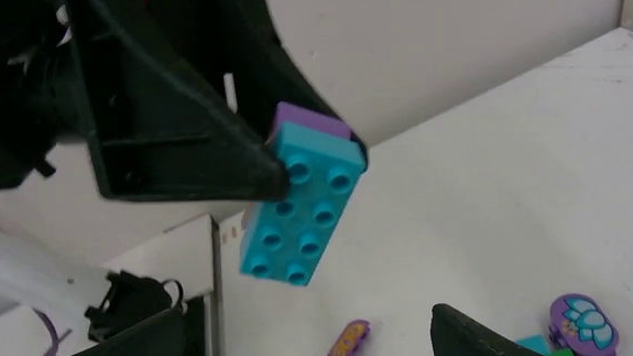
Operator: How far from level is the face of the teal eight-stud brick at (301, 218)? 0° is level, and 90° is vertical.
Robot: 80 degrees.
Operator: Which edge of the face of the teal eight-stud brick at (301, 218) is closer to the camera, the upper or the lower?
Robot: Upper.
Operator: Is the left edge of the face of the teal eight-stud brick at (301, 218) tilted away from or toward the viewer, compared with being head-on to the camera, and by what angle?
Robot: Toward by 4 degrees.
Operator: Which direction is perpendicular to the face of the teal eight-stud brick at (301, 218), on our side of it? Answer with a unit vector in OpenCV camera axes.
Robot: x=0.09, y=0.41, z=-0.91
